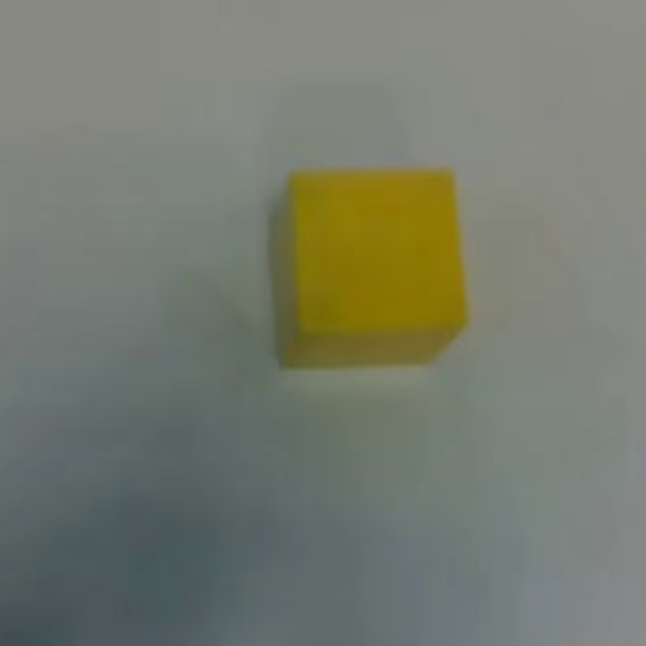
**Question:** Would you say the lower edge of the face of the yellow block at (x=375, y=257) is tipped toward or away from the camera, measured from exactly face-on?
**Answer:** Toward the camera

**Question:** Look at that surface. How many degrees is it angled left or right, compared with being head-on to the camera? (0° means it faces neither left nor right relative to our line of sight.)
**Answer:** Right by 12 degrees

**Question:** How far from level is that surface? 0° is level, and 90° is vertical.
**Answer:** 0 degrees

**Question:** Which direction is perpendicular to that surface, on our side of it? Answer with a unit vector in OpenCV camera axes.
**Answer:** (0.16, -0.24, -0.96)

